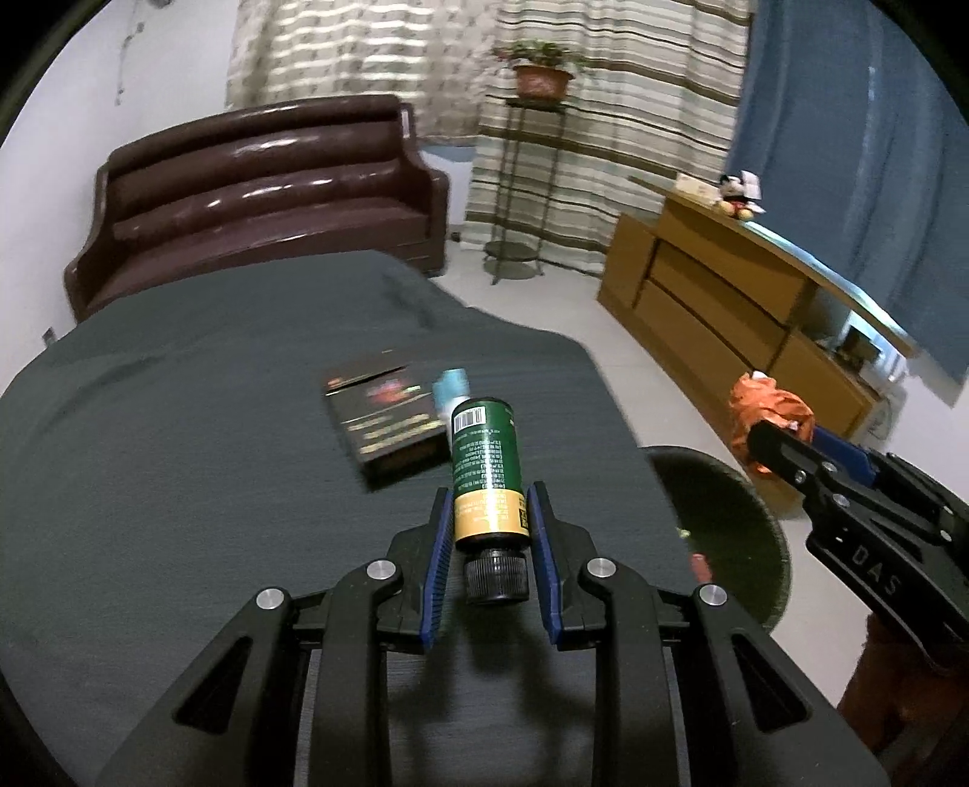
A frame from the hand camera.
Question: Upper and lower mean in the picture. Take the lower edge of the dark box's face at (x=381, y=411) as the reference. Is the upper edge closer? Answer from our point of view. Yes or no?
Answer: no

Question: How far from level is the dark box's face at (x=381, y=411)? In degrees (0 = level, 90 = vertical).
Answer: 1°

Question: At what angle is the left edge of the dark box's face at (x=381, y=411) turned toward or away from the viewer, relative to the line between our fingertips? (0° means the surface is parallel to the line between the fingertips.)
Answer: toward the viewer by 4°

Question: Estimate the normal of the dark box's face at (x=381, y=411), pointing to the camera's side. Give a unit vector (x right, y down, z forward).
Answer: [0.08, -0.77, -0.63]

